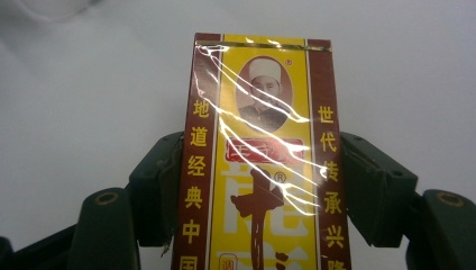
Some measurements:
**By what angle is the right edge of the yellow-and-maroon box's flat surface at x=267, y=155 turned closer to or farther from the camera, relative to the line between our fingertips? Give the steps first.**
Normal (right, down, forward): x=0.02, y=-0.32, z=-0.95
Line between the fingertips: x=1.00, y=0.01, z=0.01
Result: 0°

